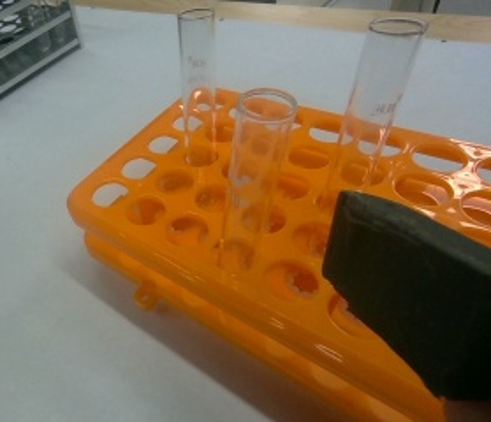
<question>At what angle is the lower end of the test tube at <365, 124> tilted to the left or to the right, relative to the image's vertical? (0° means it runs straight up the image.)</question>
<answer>19° to the left</answer>
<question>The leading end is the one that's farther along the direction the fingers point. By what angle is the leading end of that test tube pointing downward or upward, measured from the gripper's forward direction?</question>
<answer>61° downward</answer>
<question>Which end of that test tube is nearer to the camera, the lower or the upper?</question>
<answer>The upper end</answer>
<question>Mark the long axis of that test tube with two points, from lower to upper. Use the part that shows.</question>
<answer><333, 215> and <402, 18></answer>
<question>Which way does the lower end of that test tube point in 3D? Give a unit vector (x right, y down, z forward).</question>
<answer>(-0.07, 0.68, 0.73)</answer>
